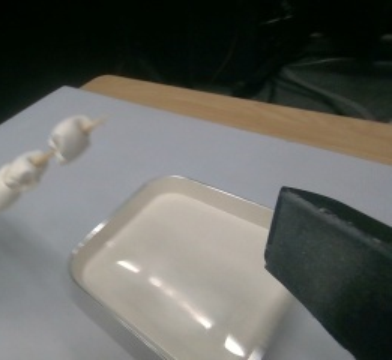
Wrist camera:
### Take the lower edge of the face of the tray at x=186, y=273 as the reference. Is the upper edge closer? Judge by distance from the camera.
No.

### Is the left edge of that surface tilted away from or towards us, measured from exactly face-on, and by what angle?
2 degrees away from us.

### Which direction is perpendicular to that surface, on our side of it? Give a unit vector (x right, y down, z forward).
[-0.04, -0.75, -0.66]

